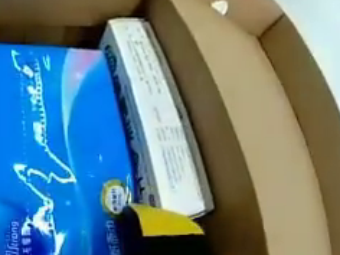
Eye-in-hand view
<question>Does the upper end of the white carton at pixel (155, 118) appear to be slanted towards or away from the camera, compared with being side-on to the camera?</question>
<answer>away from the camera</answer>
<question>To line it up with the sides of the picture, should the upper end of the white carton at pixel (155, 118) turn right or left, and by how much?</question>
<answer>turn it 19° right</answer>
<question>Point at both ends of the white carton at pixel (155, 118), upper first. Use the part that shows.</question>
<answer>(115, 18) and (184, 221)</answer>
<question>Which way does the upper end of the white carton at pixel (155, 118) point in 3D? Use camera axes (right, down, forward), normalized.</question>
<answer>x=-0.33, y=-0.88, z=0.34</answer>
